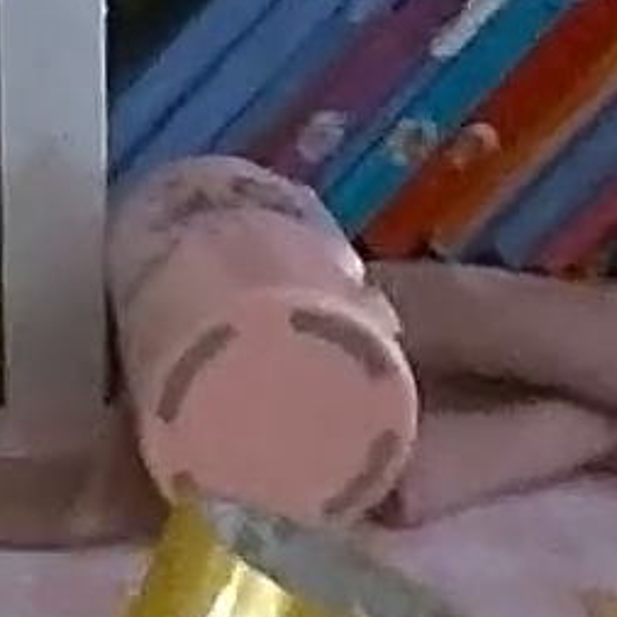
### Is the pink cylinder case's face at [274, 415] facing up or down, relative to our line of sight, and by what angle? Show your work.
Normal (right, down, forward): [0.19, 0.33, -0.93]
Result: down by 23°

